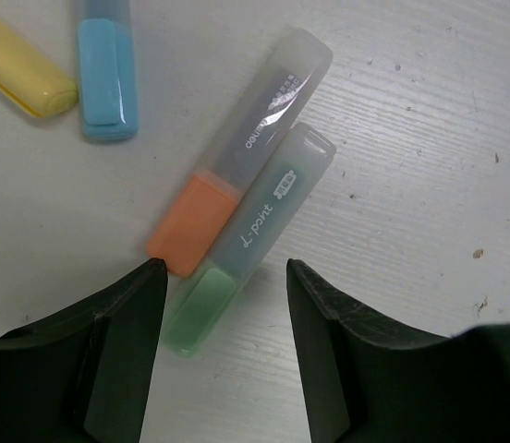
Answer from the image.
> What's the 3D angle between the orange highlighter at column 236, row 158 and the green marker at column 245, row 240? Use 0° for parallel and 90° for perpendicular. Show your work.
Ends: upper column 316, row 38; lower column 163, row 267
Axis, lower to upper (right, down, forward): (0.54, -0.83, 0.10)
Other ends: upper column 319, row 133; lower column 169, row 348
Other axis, lower to upper: (0.57, -0.82, -0.01)
Result: 7°.
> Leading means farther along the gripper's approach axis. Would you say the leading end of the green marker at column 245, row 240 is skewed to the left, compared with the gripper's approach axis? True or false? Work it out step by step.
Ends: upper column 319, row 133; lower column 169, row 348
Axis, lower to upper (right, down, forward): (0.57, -0.82, -0.01)
Fingers: (-0.03, -0.77, 0.64)
Result: False.
